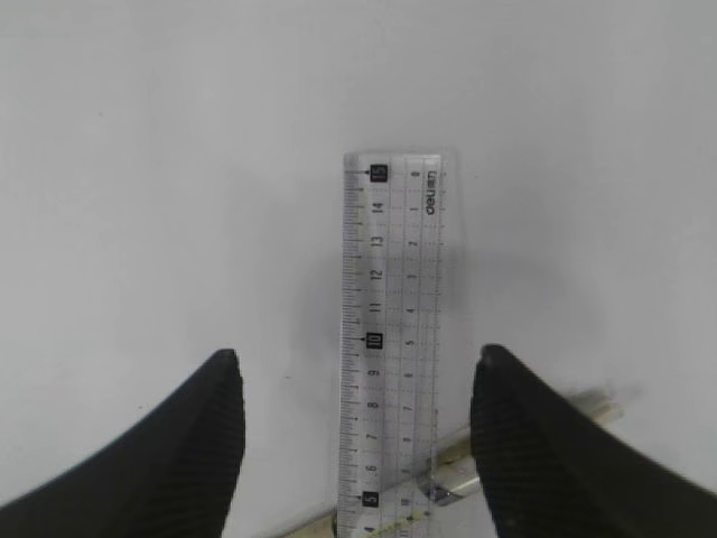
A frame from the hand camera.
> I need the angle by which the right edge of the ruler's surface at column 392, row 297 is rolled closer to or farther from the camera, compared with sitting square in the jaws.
Closer by 7°.
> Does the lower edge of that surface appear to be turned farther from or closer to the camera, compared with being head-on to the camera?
Farther.
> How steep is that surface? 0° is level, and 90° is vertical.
1°.
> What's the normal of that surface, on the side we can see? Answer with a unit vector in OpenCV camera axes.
(-0.09, 0.24, -0.97)
